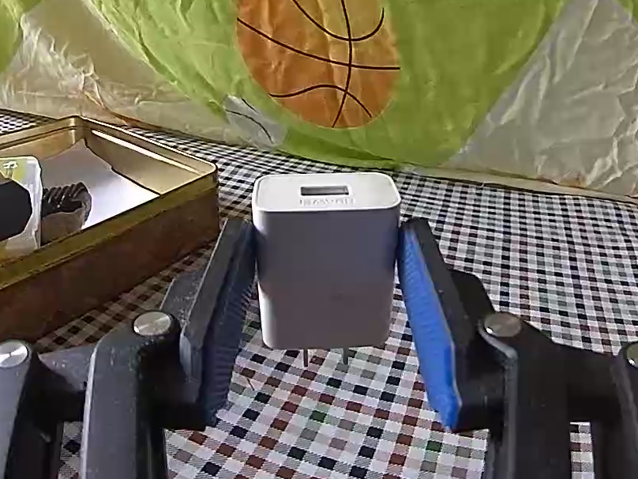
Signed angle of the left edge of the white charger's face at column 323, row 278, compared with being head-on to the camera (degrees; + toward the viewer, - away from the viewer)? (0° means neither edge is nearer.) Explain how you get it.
Normal (right, down, forward): x=0.04, y=0.53, z=-0.85
Result: 3
